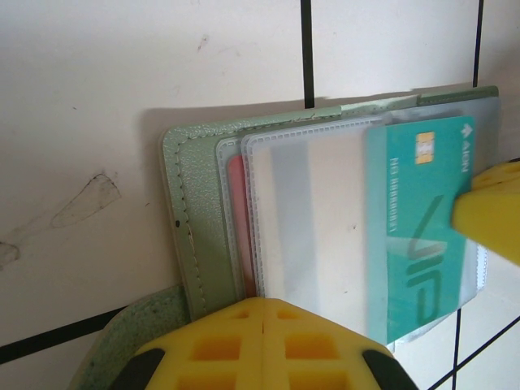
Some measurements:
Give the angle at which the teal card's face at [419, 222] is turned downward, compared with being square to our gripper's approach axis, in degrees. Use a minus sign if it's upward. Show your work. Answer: Normal (right, down, forward): x=0.45, y=0.18, z=-0.88
Fingers: x=0.00, y=-0.44, z=0.90
Result: -15
